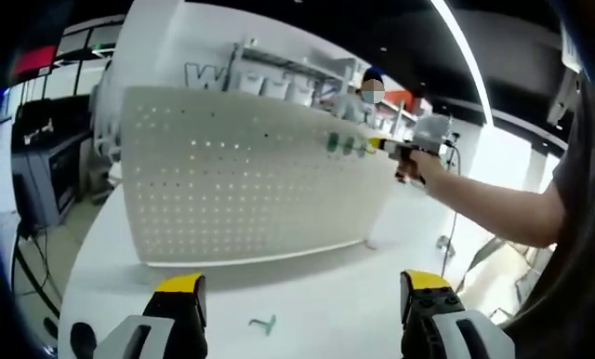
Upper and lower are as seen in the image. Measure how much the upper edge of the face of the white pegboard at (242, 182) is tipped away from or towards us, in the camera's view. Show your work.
Normal (right, down, forward): x=0.46, y=0.37, z=-0.81
Result: Towards us by 23°.
